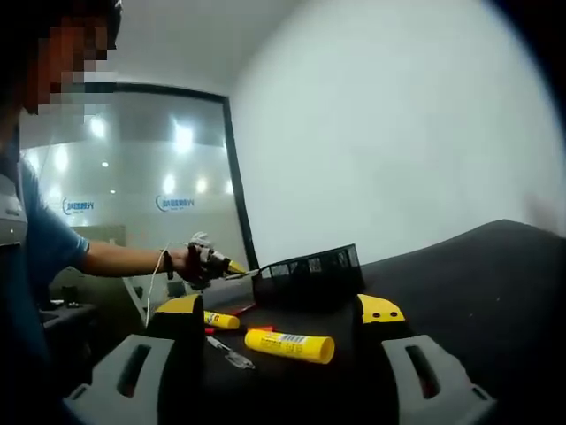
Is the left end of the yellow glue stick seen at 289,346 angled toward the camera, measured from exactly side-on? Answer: No
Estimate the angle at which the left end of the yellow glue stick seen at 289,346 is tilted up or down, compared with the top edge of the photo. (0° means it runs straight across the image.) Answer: Up by 8°
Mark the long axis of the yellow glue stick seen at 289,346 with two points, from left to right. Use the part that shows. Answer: 245,337 and 334,350
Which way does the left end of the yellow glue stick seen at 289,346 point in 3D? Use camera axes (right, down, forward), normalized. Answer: x=-0.74, y=0.34, z=0.58
